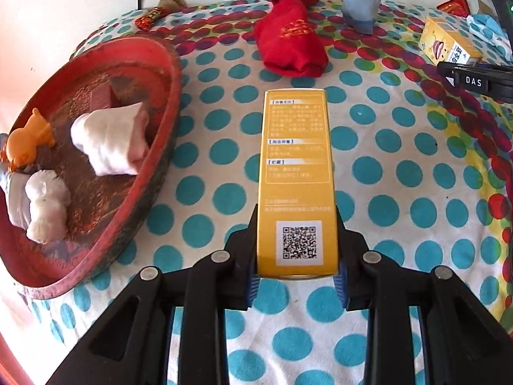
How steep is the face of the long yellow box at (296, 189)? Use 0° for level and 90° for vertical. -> 5 degrees
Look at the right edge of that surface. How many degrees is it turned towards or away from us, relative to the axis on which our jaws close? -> 0 degrees
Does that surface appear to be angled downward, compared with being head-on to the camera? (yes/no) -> No
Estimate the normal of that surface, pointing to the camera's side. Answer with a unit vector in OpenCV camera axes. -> x=-0.14, y=-0.29, z=-0.95
